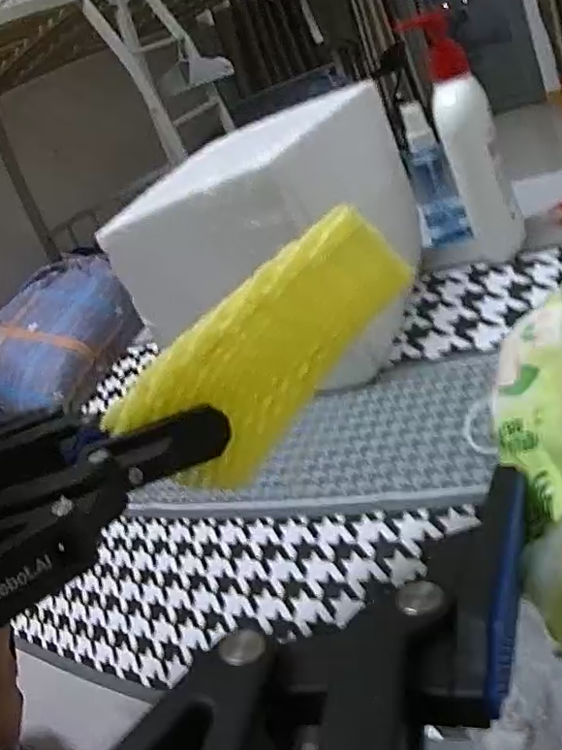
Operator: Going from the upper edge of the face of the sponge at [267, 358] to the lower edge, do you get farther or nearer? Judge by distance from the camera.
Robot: Farther
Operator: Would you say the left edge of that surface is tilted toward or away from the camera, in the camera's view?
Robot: Toward the camera
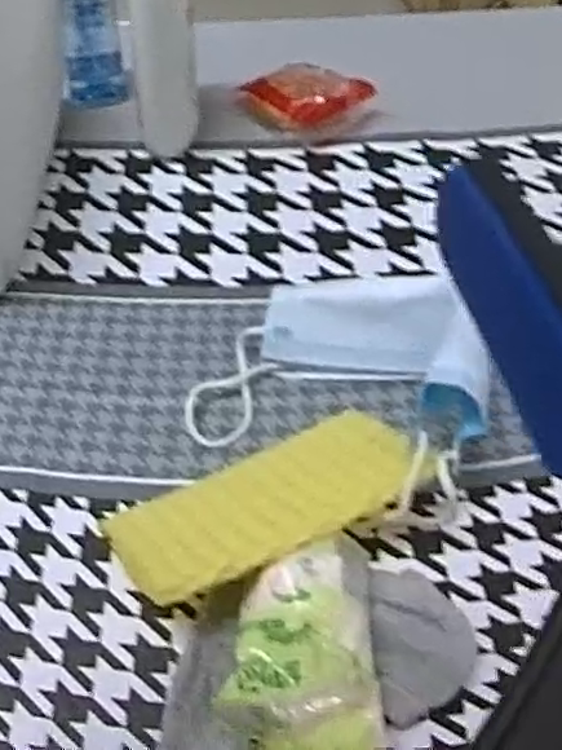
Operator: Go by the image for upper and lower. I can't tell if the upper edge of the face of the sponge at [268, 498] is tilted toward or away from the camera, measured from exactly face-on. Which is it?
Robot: Away from the camera
